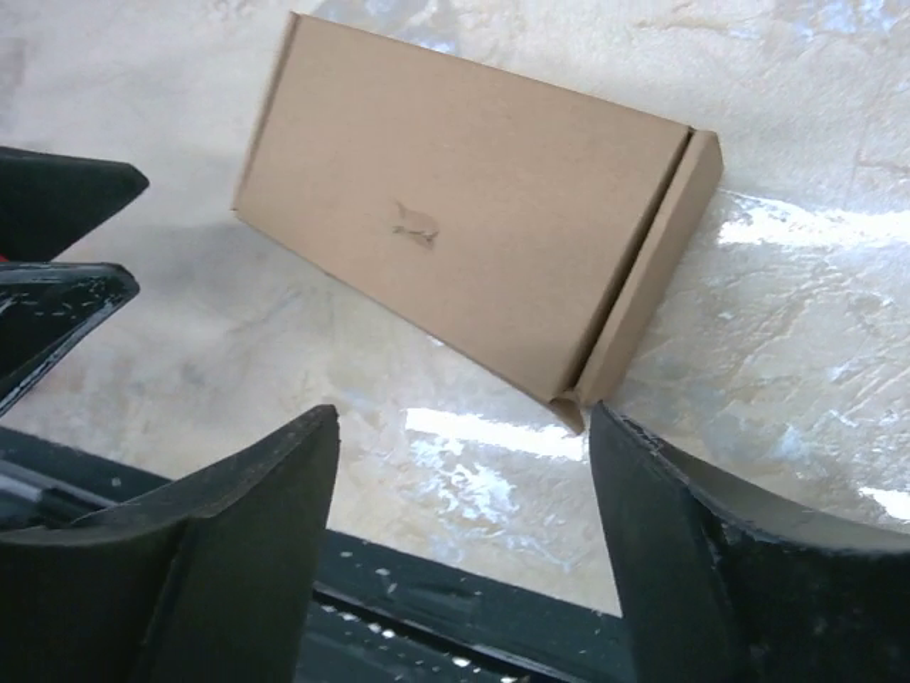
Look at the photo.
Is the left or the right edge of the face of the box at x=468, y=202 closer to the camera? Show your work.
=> Normal (right, down, forward): (-0.50, -0.03, -0.86)
Result: the right edge
